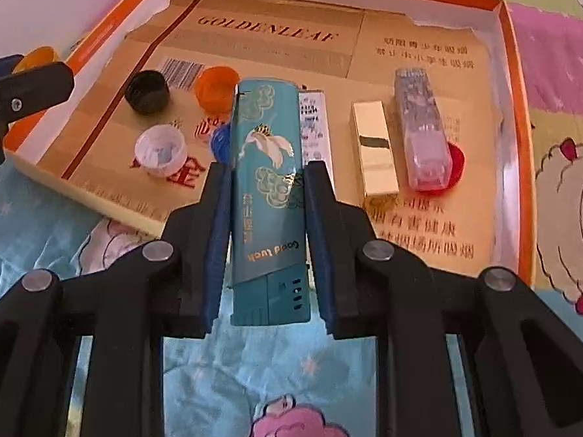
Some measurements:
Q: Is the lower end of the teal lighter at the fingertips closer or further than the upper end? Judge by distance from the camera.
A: Closer
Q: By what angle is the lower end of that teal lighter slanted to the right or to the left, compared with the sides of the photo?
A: 0°
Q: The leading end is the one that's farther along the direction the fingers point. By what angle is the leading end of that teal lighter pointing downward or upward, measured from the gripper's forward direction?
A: 41° up
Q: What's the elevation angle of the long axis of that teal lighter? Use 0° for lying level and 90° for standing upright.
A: 13°
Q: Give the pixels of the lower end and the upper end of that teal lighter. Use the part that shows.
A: (267, 325) and (268, 78)
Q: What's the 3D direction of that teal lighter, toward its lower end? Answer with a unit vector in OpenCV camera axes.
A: [0.02, 0.97, -0.22]
